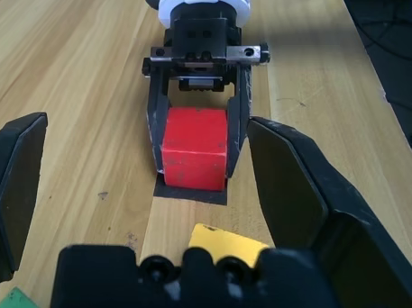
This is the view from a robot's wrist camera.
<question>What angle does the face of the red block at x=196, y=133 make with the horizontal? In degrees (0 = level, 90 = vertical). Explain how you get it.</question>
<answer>Normal (right, down, forward): [0.05, -0.63, -0.78]
Up: [0.04, -0.67, -0.74]
Result: 3°</answer>
